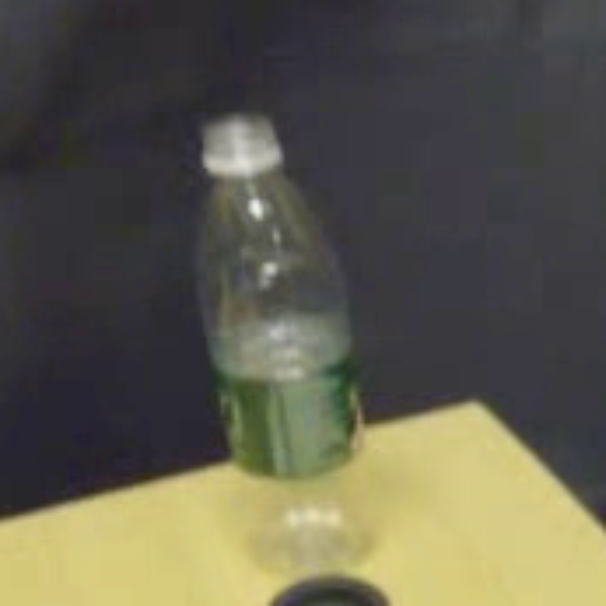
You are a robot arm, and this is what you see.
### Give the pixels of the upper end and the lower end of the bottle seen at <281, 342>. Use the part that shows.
<237, 115> and <310, 571>

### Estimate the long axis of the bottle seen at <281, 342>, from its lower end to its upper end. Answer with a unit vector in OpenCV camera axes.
(-0.12, -0.97, -0.19)

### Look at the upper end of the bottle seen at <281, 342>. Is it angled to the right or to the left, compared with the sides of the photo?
To the left.

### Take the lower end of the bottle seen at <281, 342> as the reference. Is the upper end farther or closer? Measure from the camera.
Closer.

